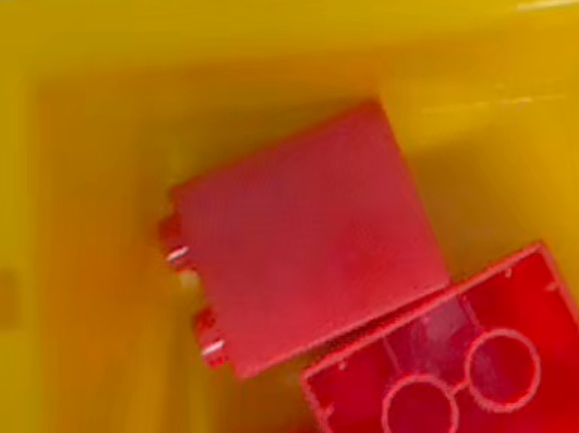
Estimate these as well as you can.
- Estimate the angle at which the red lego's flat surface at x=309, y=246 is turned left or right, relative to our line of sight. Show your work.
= Normal (right, down, forward): x=-0.07, y=-0.03, z=-1.00
Result: left by 3 deg
